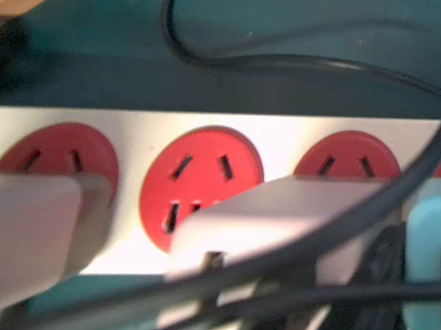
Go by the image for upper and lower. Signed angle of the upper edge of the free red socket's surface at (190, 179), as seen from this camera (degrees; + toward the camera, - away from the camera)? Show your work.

Normal (right, down, forward): x=-0.47, y=-0.07, z=-0.88
Result: -3

